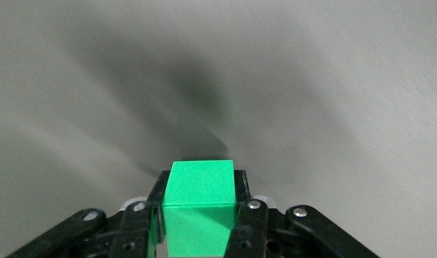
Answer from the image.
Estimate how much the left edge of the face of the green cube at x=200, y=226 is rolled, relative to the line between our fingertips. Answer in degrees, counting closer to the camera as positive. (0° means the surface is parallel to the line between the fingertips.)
1
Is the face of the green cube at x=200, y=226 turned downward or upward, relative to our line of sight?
downward
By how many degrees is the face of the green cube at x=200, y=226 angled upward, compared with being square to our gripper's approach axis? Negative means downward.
-14
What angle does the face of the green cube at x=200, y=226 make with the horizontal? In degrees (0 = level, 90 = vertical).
4°
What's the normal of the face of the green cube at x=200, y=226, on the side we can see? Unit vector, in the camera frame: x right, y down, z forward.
[0.01, 0.44, -0.90]
